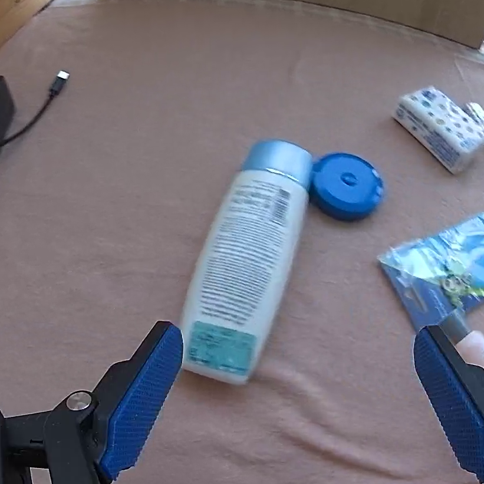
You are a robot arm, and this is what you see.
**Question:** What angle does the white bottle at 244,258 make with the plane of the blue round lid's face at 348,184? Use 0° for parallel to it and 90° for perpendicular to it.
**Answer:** 2°.

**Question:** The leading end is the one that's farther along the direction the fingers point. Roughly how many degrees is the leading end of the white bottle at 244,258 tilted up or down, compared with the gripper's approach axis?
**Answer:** 45° up.

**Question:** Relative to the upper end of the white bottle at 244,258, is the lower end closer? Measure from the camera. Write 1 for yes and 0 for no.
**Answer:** 1

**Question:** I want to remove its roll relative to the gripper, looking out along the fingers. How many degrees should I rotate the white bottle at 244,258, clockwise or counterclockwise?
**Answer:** Turn it 18° counterclockwise.

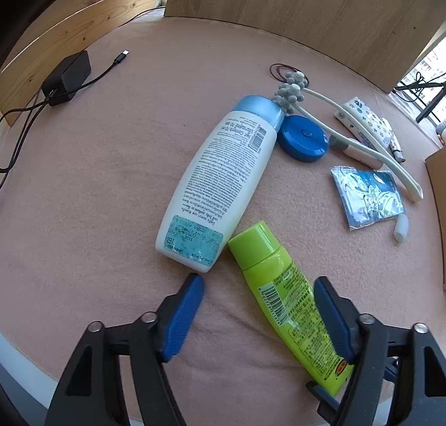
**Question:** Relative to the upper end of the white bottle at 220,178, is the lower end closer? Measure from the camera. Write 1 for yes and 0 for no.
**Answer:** 1

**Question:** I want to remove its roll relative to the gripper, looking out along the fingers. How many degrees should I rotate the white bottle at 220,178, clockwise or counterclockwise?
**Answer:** Turn it 23° counterclockwise.

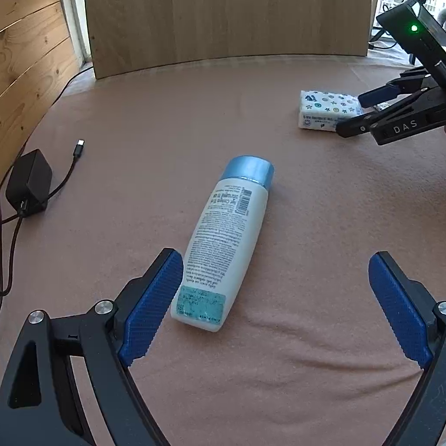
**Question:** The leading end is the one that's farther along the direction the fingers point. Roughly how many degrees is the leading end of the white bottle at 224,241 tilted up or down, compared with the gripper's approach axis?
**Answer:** 35° up.

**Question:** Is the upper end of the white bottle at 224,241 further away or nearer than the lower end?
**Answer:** Further away.

